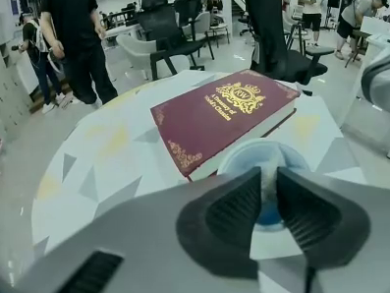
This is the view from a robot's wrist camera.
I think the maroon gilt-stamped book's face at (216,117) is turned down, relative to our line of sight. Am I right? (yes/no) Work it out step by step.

Normal (right, down, forward): x=-0.27, y=-0.58, z=-0.77
Result: no

